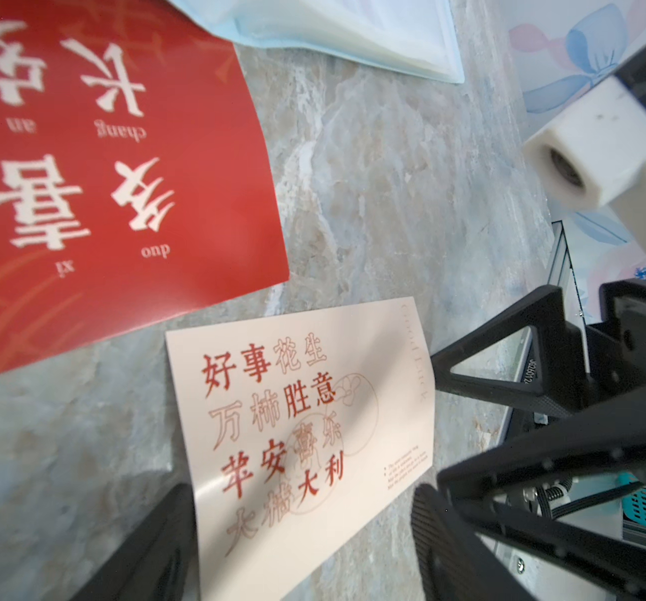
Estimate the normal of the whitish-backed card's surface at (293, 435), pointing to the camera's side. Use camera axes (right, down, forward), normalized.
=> (0.71, -0.10, -0.70)
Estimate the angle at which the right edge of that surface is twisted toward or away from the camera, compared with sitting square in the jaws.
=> Away from the camera by 42°
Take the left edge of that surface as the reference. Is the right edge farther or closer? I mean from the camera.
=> Farther
